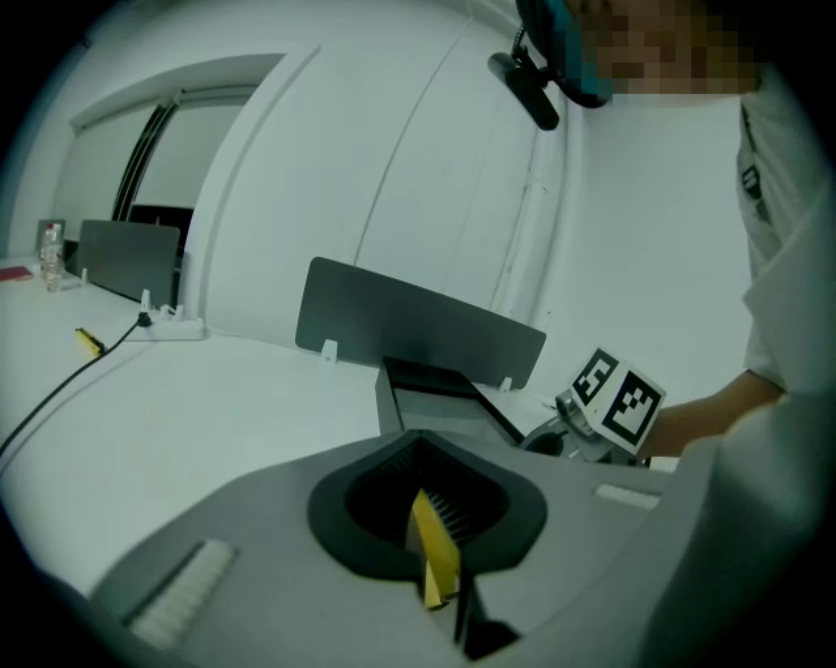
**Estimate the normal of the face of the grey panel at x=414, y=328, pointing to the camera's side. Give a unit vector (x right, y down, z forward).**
x=0.25, y=0.28, z=-0.93

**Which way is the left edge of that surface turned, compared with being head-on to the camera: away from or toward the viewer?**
Toward.

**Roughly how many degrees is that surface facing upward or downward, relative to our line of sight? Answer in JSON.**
{"direction": "down", "degrees": 15}

